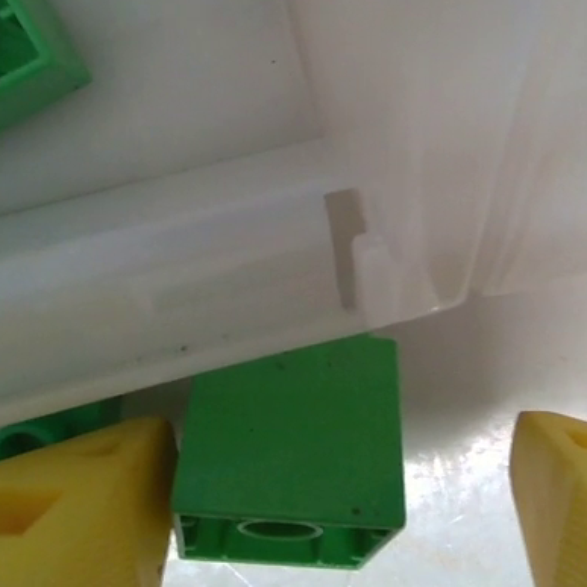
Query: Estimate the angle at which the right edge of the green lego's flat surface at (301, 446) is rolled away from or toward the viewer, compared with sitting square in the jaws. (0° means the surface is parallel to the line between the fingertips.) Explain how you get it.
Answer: Normal (right, down, forward): x=0.00, y=-0.42, z=-0.91
Line between the fingertips: x=1.00, y=-0.01, z=-0.08
Result: 4° away
